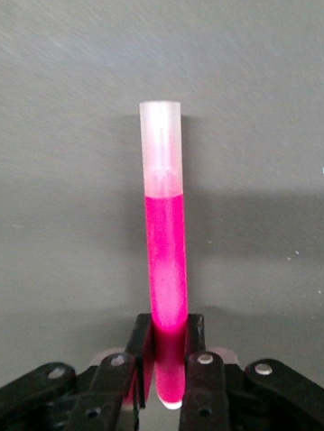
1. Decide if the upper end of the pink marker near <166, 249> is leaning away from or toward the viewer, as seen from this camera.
Toward the viewer
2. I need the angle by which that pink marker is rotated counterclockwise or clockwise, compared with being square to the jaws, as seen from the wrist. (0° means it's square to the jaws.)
1 degree counterclockwise
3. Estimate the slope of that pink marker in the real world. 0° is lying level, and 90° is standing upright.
4 degrees
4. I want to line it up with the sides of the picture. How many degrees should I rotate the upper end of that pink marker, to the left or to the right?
Turn it 3 degrees to the right
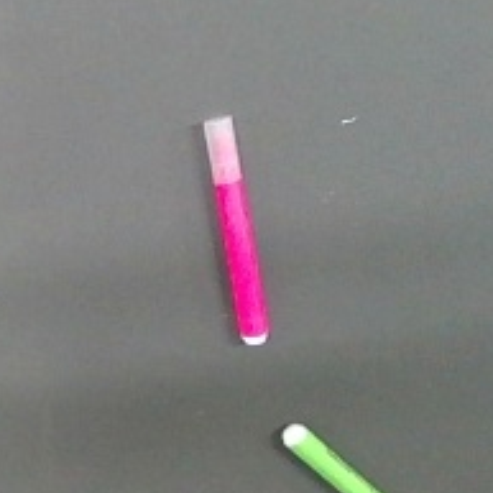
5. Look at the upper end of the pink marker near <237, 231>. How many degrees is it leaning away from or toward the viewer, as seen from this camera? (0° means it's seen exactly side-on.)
12 degrees toward the viewer
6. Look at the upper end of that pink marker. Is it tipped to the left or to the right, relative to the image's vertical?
To the left
